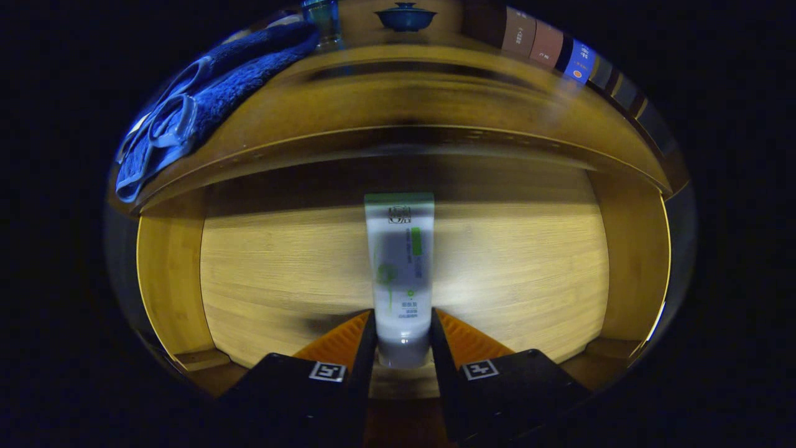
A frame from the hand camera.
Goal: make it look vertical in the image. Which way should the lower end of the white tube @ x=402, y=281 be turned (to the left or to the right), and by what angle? turn it 2° to the left
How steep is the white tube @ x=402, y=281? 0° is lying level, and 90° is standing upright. 7°
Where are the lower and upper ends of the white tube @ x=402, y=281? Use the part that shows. x=405, y=368 and x=400, y=192
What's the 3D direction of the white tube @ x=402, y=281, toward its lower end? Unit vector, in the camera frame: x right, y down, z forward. (0.03, 1.00, 0.00)
